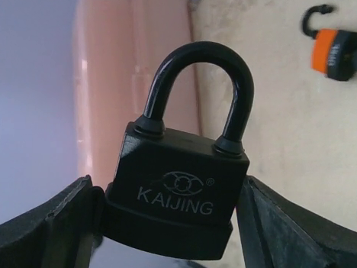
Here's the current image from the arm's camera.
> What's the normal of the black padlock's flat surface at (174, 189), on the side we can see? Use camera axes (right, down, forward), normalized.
[0.02, 0.14, -0.99]
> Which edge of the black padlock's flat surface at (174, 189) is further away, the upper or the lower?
The lower edge.
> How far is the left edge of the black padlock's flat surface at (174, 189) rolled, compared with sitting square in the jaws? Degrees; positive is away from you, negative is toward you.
0
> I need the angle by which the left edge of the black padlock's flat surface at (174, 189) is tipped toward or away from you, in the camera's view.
0 degrees.
